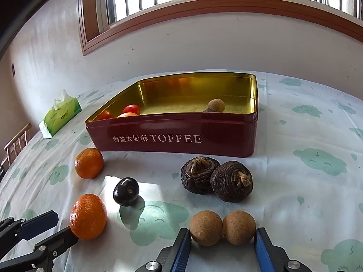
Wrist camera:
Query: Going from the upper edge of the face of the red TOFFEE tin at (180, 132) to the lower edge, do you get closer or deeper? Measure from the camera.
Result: deeper
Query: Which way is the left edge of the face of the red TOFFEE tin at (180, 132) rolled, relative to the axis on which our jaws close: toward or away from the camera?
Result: away
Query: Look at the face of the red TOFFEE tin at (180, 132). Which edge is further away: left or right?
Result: left
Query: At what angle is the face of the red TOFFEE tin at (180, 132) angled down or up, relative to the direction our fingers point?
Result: 35 deg down
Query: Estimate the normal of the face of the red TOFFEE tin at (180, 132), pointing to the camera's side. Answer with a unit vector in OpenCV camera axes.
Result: x=-0.32, y=0.54, z=-0.78
